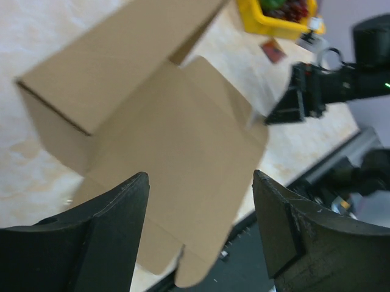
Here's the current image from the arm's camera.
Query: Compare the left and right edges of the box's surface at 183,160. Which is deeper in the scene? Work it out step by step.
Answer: Normal (right, down, forward): (0.46, -0.24, -0.85)
Result: right
